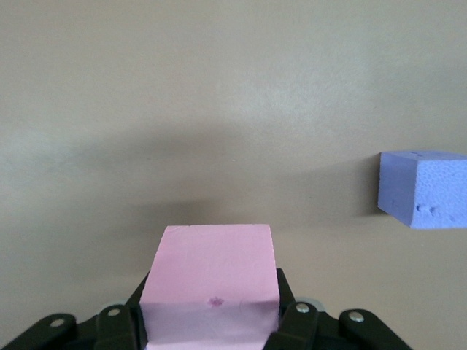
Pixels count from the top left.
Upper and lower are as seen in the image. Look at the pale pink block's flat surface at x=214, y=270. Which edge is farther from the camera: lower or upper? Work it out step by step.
Normal (right, down, forward): x=-0.01, y=-0.93, z=-0.37
Result: Upper
